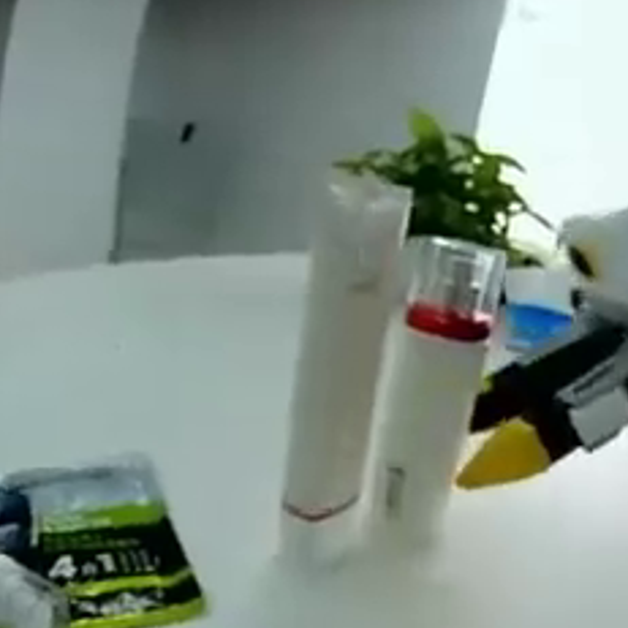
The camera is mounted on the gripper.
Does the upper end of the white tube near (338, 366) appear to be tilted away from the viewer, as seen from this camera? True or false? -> False
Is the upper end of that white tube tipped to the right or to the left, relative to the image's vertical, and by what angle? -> Right by 9°
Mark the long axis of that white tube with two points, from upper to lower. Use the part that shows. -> (368, 177) and (311, 558)
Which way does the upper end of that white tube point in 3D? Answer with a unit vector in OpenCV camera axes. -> (0.12, -0.98, -0.18)
